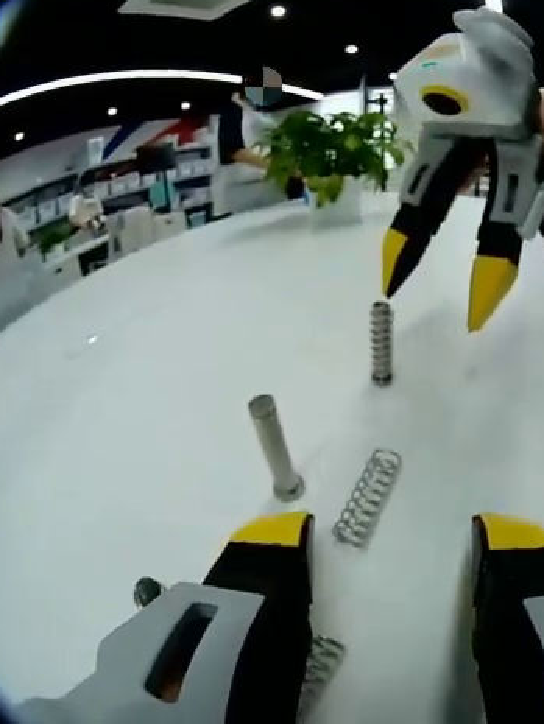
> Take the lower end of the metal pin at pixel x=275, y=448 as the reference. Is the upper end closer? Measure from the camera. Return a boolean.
true
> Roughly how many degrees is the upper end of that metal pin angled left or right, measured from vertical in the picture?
18° left
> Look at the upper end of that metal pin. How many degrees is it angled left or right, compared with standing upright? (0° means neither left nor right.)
1° right
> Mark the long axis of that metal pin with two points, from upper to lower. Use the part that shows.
x=259, y=396 and x=293, y=500
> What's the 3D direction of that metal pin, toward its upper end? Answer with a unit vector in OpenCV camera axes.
x=-0.18, y=-0.84, z=-0.52
